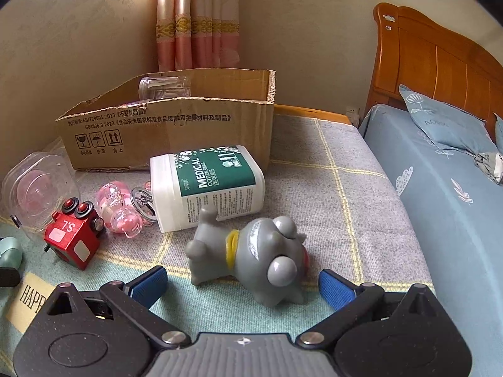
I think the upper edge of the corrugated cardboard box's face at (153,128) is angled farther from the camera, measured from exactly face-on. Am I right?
No.
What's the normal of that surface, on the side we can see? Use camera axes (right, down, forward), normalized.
[-0.06, 0.61, -0.79]
